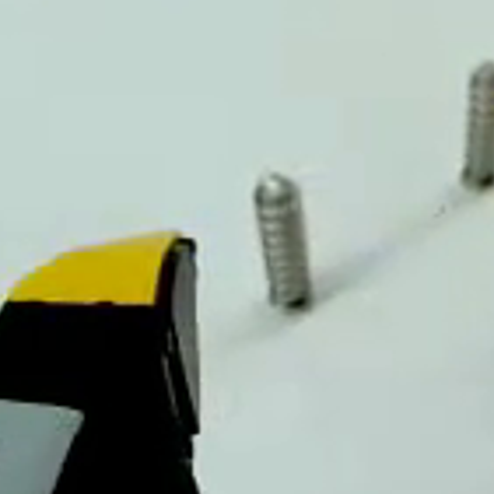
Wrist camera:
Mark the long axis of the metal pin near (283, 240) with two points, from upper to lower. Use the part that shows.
(274, 173) and (293, 307)
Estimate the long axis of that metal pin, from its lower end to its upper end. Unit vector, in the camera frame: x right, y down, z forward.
x=-0.11, y=-0.69, z=-0.71
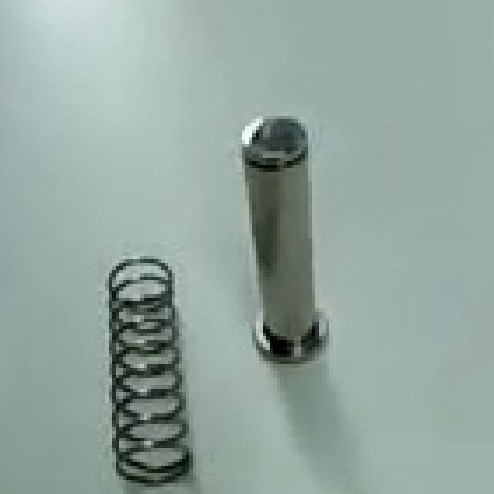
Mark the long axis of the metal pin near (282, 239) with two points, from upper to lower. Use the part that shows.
(271, 117) and (294, 363)
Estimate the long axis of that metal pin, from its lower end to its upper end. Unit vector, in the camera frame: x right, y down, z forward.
x=-0.10, y=-0.68, z=-0.73
